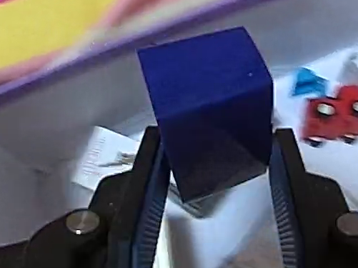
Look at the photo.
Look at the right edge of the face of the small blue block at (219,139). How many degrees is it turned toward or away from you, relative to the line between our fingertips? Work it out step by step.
Normal (right, down, forward): x=0.27, y=0.81, z=-0.52
Line between the fingertips: x=1.00, y=0.01, z=-0.09
Result: 19° away

